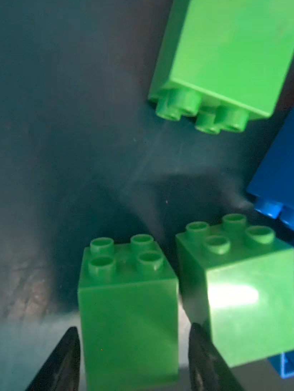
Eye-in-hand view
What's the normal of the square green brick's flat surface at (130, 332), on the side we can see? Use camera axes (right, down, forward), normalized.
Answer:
[0.13, 0.16, -0.98]
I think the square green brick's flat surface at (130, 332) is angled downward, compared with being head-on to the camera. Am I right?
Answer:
Yes.
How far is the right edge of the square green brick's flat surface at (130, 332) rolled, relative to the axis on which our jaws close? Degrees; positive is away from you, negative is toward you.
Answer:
4
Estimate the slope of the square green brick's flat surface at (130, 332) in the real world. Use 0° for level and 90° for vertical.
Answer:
6°.
